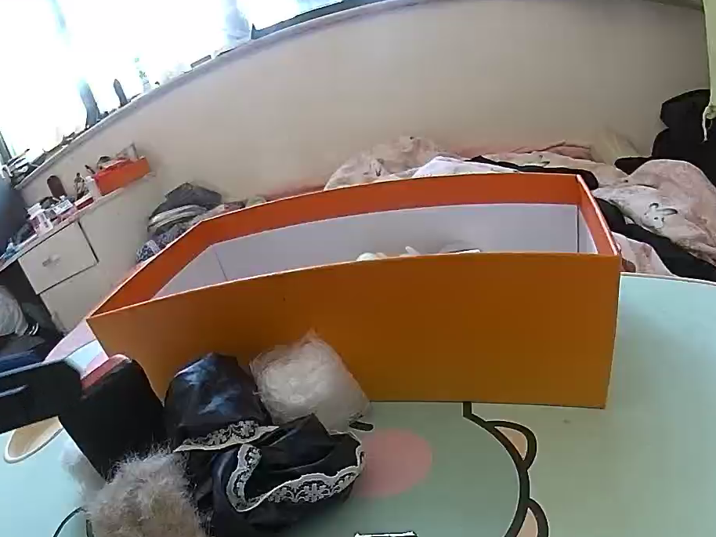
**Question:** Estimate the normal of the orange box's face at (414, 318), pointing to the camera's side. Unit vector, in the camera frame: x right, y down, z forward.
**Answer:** x=-0.26, y=0.46, z=-0.85

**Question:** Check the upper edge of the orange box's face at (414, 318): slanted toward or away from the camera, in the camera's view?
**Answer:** Toward.

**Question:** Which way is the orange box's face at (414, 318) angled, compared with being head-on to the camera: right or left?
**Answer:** Left.

